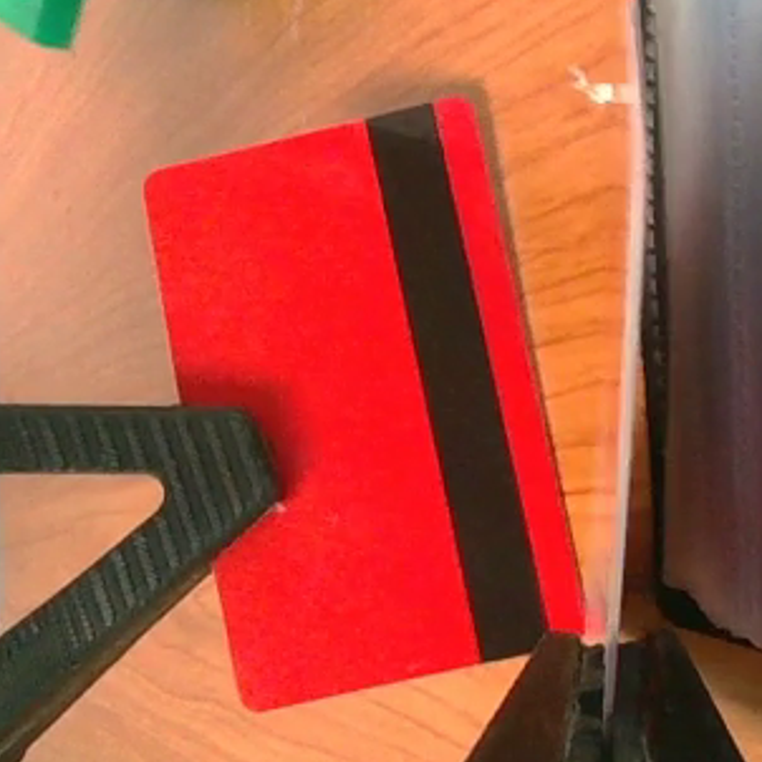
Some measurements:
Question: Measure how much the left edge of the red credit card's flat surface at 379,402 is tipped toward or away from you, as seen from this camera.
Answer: Away by 12°

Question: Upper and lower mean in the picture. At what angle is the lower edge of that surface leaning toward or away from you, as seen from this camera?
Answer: Toward by 3°

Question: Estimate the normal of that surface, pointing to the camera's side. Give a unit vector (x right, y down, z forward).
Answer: [-0.21, -0.08, -0.97]

